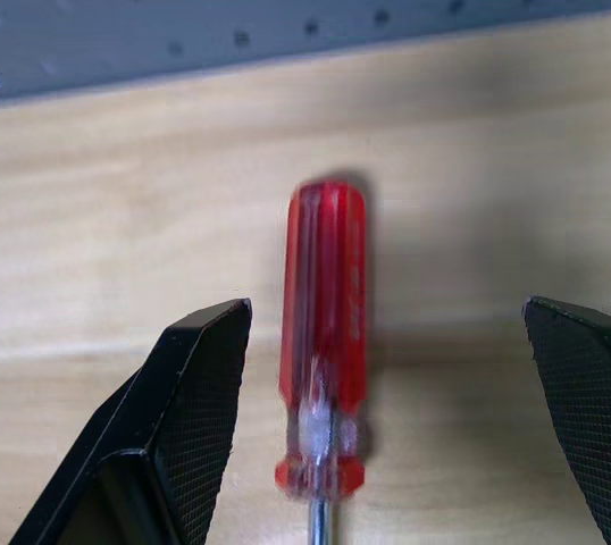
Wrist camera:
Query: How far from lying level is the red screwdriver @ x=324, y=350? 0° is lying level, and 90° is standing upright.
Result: 1 deg
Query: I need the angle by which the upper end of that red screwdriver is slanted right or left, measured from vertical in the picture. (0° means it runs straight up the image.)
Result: 1 deg right
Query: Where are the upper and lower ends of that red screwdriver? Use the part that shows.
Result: x=328, y=178 and x=319, y=544
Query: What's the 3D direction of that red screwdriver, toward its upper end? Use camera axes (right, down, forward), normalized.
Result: (0.04, -0.96, 0.27)
